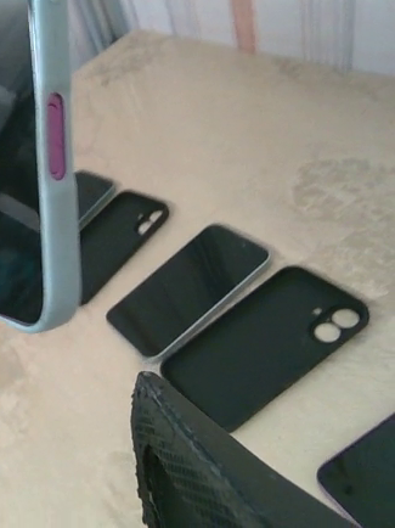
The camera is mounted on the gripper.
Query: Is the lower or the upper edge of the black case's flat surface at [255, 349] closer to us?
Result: lower
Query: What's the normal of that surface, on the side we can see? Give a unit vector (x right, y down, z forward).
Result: [-0.18, -0.60, -0.78]
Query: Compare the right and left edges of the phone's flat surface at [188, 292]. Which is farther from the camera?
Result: left
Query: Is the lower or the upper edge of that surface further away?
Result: upper
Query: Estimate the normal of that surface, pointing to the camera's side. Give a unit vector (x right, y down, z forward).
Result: [-0.20, -0.60, -0.77]
